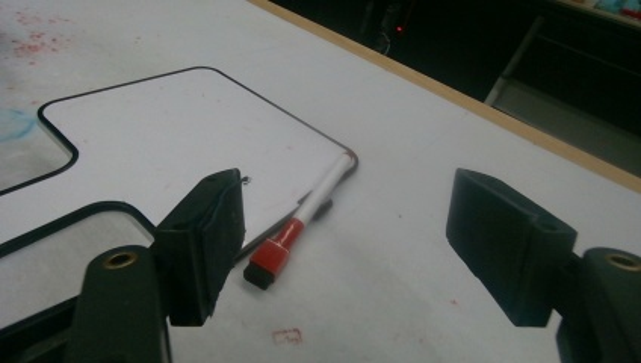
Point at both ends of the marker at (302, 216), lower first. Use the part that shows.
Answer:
(250, 283) and (350, 153)
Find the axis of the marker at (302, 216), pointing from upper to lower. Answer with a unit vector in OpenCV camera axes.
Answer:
x=-0.43, y=0.54, z=-0.72
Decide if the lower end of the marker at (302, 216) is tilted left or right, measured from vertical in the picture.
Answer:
Left.
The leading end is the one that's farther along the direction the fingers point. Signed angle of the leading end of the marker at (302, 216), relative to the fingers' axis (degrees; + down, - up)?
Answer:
-19
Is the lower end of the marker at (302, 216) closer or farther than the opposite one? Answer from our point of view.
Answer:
Closer.
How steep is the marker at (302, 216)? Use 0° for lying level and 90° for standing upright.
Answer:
1°.
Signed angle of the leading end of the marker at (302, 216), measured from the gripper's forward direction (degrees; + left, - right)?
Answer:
-27
